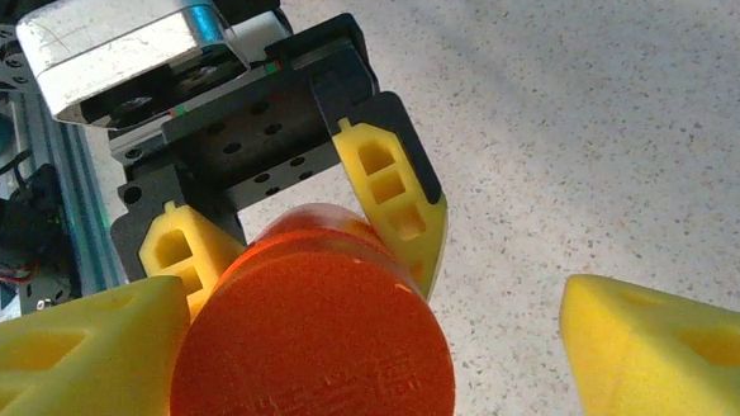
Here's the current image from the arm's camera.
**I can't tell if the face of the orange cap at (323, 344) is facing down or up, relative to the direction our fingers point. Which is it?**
Up.

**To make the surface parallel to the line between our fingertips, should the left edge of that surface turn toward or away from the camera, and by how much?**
Turn it away from the camera by 6°.

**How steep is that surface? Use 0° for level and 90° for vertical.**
36°.

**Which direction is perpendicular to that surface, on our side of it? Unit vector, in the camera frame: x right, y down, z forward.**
(0.10, 0.04, -0.99)

